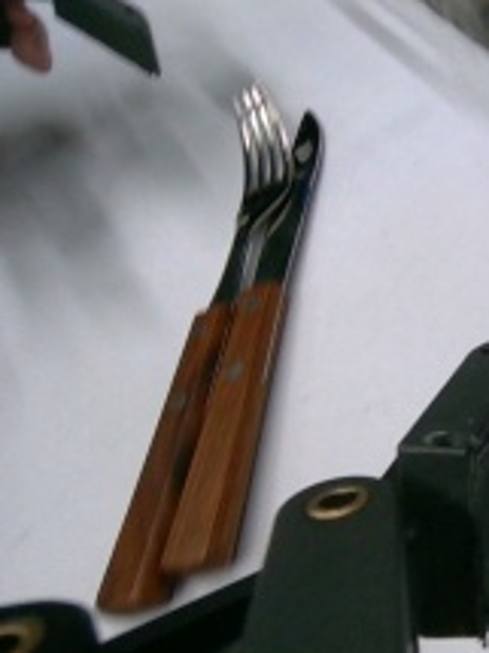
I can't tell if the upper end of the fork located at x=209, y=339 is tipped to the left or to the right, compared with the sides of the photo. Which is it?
to the right

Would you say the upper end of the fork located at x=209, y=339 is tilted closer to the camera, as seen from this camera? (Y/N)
N

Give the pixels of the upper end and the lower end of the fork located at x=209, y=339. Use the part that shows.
x=293, y=100 and x=113, y=611

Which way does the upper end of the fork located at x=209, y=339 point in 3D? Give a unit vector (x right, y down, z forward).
x=0.21, y=-0.78, z=0.59

